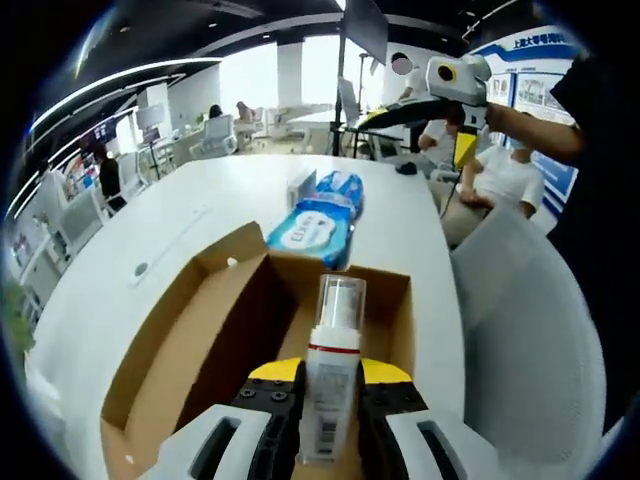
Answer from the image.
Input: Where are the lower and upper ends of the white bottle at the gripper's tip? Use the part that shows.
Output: <321, 466> and <340, 275>
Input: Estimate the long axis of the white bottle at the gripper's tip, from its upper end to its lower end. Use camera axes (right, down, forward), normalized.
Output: [-0.11, 0.91, -0.40]
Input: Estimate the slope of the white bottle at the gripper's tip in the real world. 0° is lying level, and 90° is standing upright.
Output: 27 deg.
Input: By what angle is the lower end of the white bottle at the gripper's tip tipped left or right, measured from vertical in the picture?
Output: 6 deg left.
